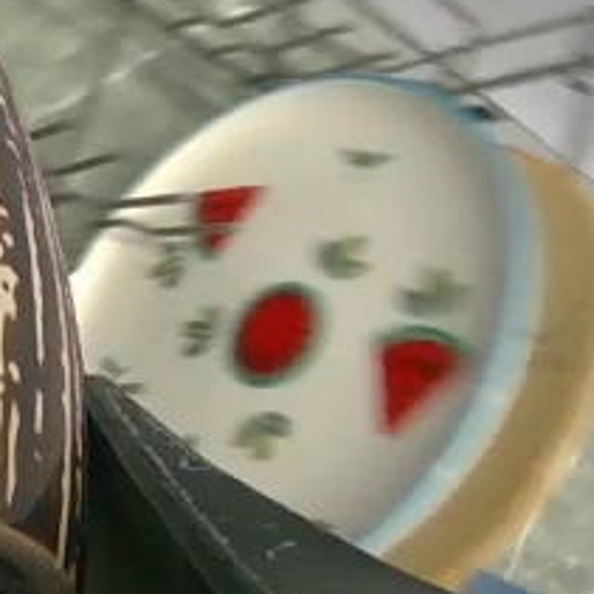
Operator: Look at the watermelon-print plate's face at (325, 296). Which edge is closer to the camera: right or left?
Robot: Right
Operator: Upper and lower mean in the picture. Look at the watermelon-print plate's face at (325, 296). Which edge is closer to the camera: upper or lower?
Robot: Lower
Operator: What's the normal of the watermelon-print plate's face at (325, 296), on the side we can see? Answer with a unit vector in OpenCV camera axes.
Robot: [-0.60, -0.38, -0.71]
